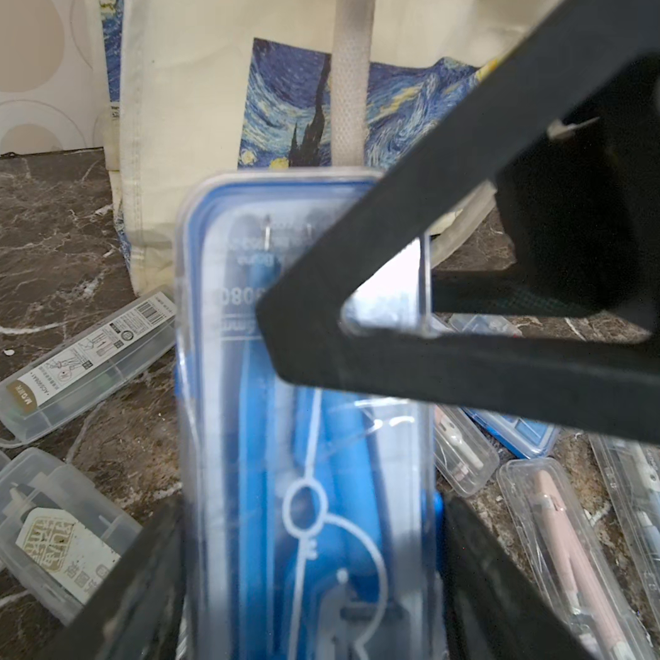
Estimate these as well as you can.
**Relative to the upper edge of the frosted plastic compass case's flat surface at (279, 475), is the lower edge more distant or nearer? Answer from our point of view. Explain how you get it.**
Normal (right, down, forward): (0.04, 0.07, -1.00)
Result: more distant

